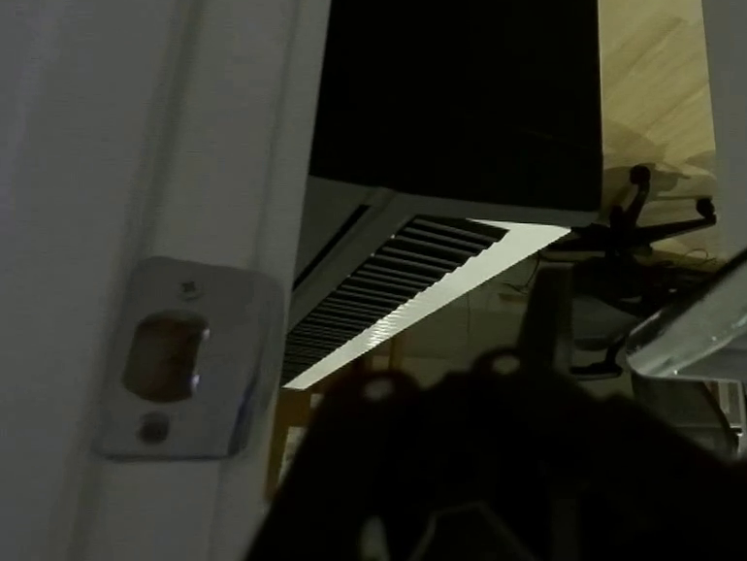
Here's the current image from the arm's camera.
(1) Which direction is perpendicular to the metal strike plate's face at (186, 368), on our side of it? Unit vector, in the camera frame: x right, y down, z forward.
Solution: [0.33, -0.22, -0.92]
